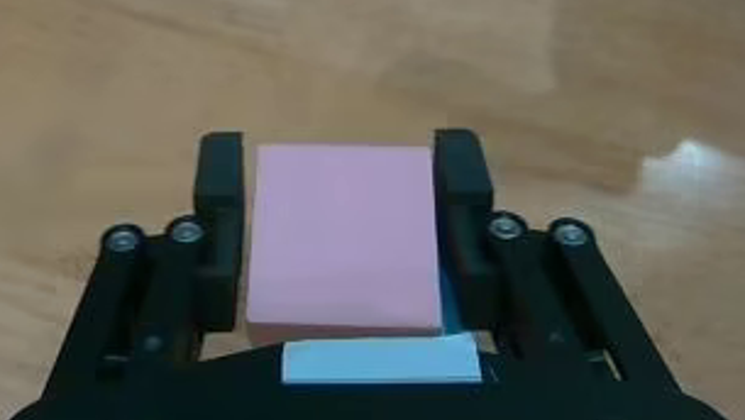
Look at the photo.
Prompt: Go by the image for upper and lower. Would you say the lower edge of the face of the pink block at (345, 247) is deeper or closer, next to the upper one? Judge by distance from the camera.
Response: closer

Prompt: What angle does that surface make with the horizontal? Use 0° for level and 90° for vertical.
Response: 15 deg

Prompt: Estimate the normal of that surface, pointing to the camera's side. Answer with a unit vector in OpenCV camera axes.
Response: (0.02, -0.59, -0.81)

